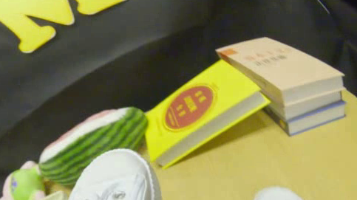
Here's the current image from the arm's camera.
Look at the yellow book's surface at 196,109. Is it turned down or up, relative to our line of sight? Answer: up
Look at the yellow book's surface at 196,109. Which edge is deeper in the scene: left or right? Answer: left
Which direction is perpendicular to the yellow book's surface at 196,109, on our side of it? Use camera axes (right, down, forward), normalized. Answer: x=-0.64, y=-0.58, z=-0.49
